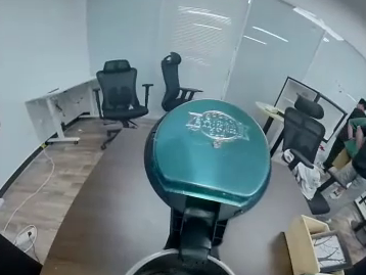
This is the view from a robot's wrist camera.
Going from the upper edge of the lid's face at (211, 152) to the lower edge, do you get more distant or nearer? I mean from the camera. Nearer.
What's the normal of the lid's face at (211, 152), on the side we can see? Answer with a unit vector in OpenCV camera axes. x=-0.01, y=-0.48, z=-0.87
